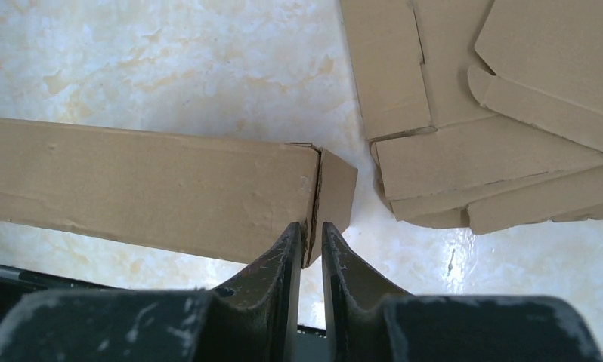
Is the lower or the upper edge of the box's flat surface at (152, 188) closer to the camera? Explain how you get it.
Normal (right, down, forward): (-0.22, -0.23, -0.95)
Result: lower
